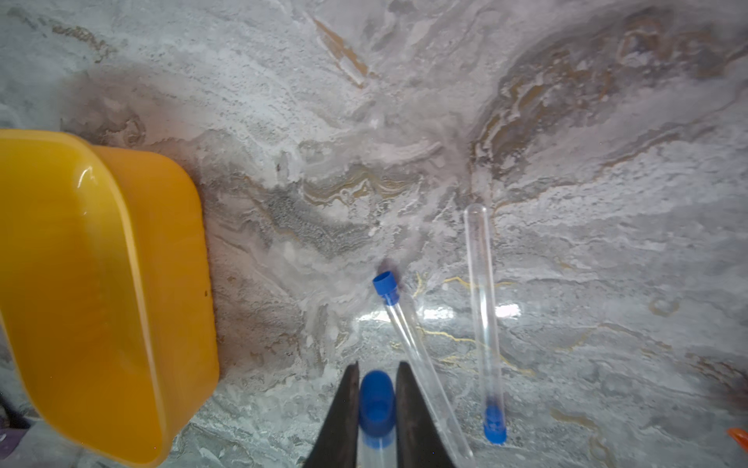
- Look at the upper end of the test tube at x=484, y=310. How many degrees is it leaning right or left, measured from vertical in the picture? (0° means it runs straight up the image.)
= Left by 5 deg.
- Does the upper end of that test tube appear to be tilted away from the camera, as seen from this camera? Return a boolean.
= False
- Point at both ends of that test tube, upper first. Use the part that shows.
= x=475, y=203 and x=496, y=444
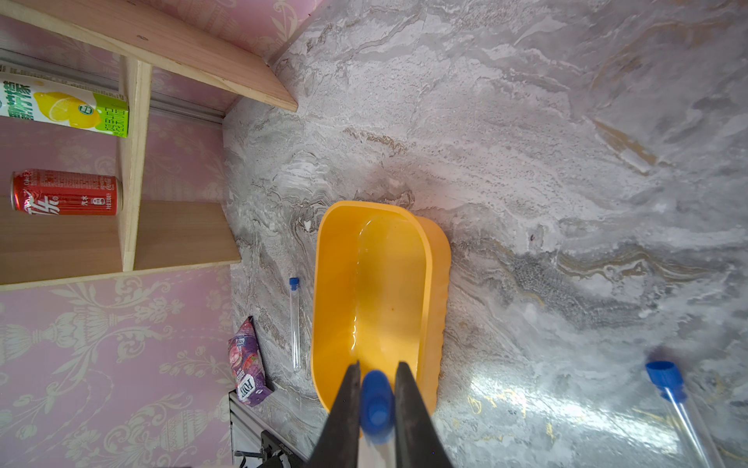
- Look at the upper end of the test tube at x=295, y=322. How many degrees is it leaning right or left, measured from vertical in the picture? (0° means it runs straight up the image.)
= Left by 2 deg.
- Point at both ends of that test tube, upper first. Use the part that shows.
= x=293, y=277 and x=297, y=370
